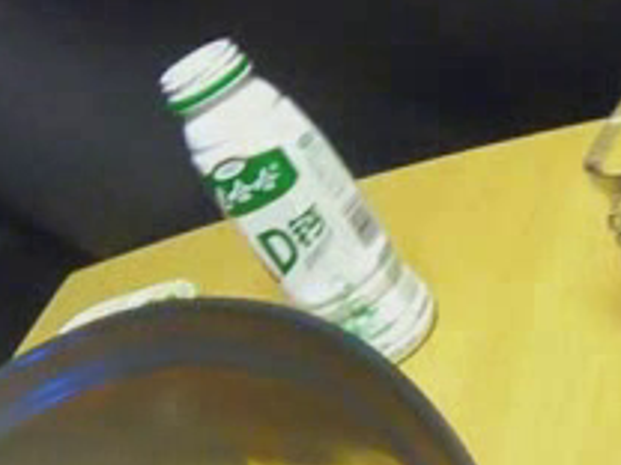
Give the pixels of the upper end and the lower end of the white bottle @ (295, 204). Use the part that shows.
(187, 56) and (410, 353)

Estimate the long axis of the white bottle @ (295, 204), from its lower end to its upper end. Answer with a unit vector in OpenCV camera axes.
x=-0.55, y=-0.77, z=-0.32

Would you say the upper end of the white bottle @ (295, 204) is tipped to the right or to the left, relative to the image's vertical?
left

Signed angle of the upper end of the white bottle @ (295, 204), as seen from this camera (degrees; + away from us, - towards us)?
-17

